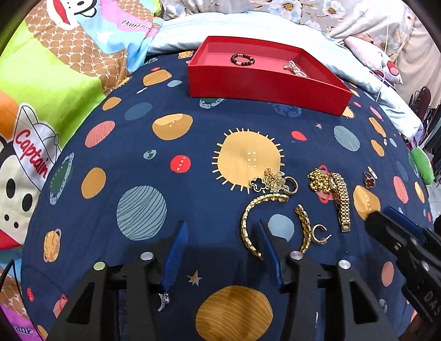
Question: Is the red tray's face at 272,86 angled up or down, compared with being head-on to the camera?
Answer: down

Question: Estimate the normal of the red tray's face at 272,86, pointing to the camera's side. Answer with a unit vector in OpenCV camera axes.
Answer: x=-0.04, y=0.85, z=-0.53

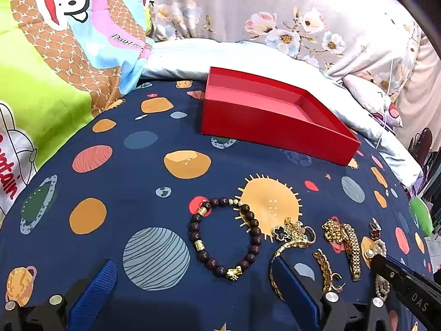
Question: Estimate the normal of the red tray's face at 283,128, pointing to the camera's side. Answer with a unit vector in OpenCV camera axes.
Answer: x=-0.01, y=0.67, z=-0.75

